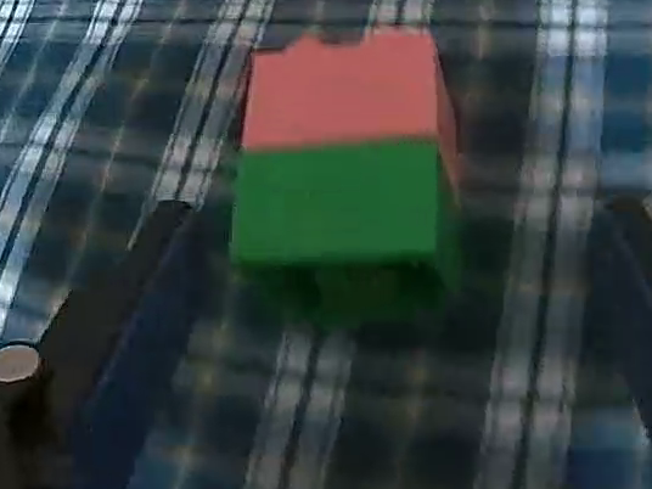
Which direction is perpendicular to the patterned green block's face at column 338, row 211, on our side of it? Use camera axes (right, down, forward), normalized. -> (-0.28, -0.35, -0.89)
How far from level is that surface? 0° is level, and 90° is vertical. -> 1 deg
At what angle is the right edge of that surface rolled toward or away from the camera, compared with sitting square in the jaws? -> 11 deg toward
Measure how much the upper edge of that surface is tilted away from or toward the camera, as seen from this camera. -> 24 deg away
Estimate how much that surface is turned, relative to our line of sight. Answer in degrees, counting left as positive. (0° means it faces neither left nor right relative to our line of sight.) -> 17
